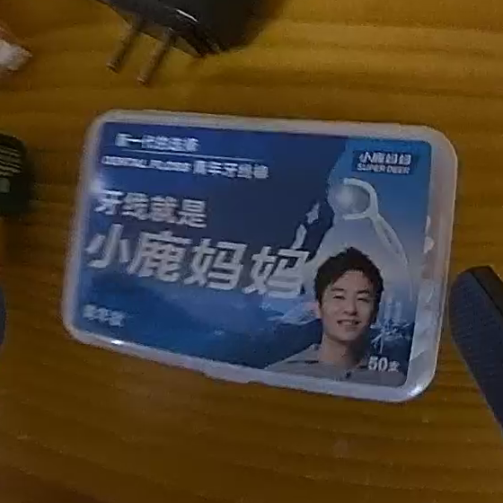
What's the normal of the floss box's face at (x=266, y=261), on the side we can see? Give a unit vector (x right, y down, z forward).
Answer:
(-0.27, 0.00, -0.96)
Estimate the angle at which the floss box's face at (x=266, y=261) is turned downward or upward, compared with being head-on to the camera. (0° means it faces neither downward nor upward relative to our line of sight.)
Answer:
Downward by 1 degree.
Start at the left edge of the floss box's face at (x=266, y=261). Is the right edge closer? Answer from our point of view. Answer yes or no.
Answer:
Yes.
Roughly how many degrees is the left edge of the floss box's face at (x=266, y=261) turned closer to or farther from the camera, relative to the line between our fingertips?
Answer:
Farther from the camera by 18 degrees.
